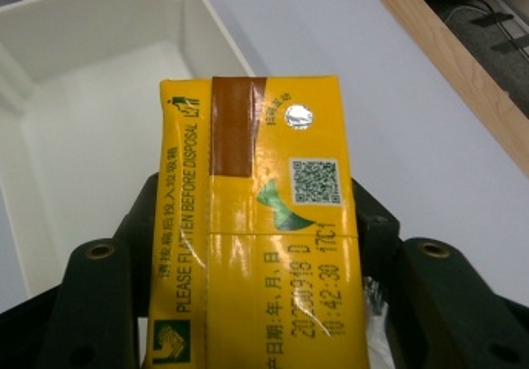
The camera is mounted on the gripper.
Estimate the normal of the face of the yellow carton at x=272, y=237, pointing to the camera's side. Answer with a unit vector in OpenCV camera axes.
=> (0.09, -0.31, -0.95)
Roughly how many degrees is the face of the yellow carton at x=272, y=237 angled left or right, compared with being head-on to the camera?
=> 7 degrees right.
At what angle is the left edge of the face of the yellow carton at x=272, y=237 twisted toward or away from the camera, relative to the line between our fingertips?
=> 1 degree away.
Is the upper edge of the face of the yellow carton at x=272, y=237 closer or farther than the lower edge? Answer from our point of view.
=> Farther.
